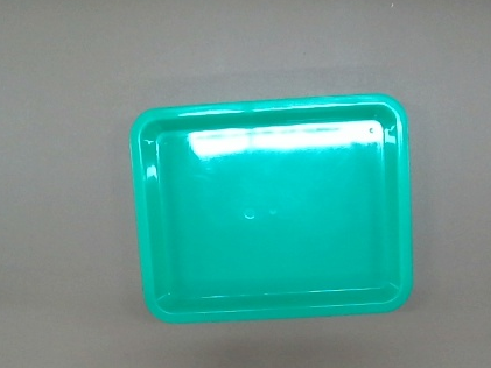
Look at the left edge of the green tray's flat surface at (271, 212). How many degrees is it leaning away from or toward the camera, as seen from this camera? 1 degree away.
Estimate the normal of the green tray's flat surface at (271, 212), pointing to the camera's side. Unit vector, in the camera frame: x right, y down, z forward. [-0.08, -0.03, -1.00]
